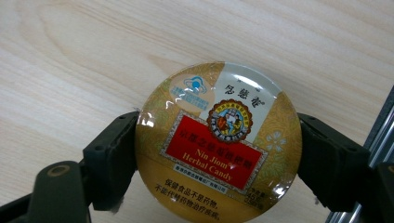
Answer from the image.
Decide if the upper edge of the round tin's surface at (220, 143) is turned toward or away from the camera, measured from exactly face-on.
toward
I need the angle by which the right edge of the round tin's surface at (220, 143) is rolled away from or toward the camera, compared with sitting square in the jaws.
2° toward
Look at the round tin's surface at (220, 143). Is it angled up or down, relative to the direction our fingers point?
up
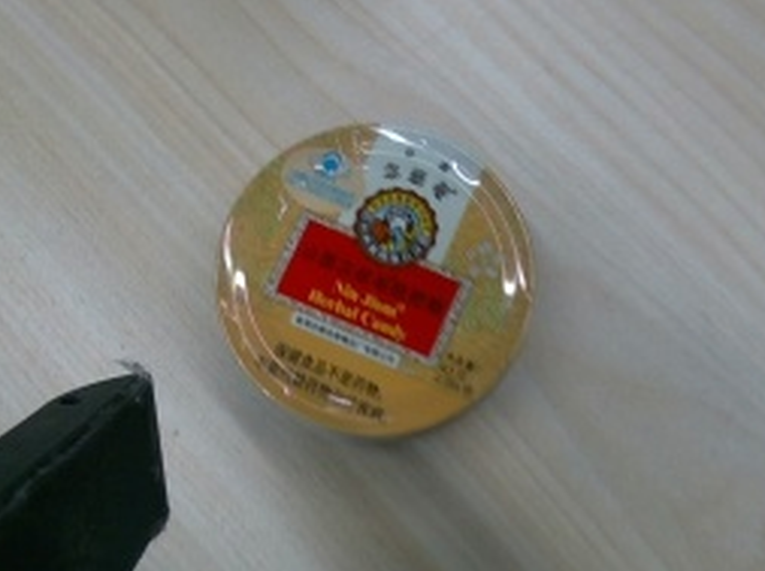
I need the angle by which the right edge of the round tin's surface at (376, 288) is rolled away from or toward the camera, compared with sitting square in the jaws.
0°
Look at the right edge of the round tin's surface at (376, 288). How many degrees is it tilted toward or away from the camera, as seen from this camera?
3° toward
